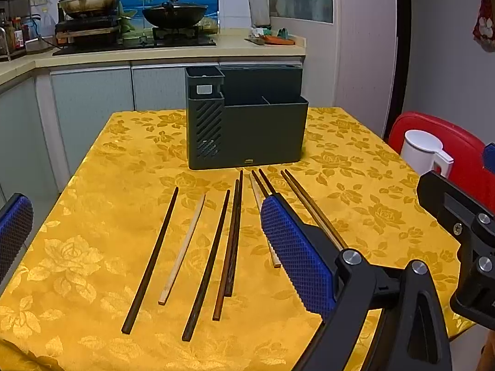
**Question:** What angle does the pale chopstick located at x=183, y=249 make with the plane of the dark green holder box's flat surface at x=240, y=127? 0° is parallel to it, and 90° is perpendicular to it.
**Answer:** 72 deg

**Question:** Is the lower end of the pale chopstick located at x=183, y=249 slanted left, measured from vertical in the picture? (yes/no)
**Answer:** Yes

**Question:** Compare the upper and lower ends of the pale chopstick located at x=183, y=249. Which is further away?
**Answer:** Upper

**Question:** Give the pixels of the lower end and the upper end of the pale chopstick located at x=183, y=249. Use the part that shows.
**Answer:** x=160, y=304 and x=204, y=193

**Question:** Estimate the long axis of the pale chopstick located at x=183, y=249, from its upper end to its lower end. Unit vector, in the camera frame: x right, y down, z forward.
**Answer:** [-0.06, 0.57, -0.82]

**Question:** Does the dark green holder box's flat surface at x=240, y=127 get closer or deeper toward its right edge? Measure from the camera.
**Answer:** Deeper

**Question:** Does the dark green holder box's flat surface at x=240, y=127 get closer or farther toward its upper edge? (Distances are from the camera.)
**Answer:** Closer

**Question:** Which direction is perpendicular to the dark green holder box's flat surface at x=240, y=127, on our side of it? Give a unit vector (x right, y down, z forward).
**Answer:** [0.24, 0.59, -0.77]

